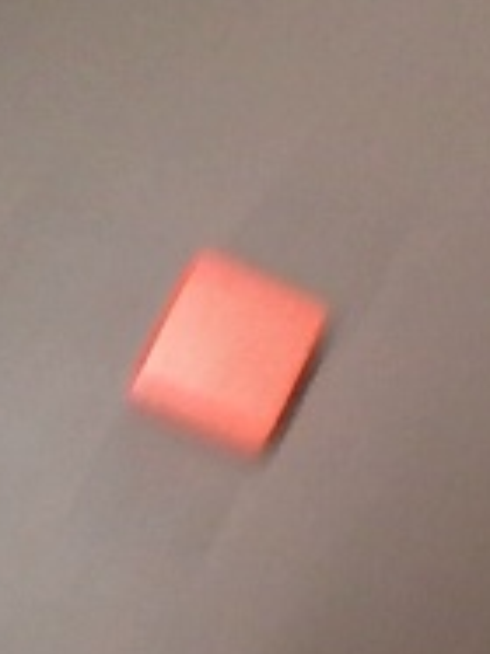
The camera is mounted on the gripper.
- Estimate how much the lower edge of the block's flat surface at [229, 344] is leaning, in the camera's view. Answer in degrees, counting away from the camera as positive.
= -7
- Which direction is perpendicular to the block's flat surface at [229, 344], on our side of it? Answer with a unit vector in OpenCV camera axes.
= (0.02, -0.13, -0.99)
